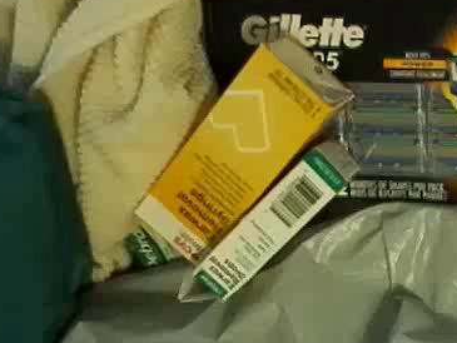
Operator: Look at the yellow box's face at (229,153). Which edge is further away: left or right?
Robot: Left.
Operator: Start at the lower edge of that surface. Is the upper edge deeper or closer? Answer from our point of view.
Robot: Closer.
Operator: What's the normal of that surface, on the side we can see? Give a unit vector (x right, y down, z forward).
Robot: (-0.40, 0.24, -0.89)
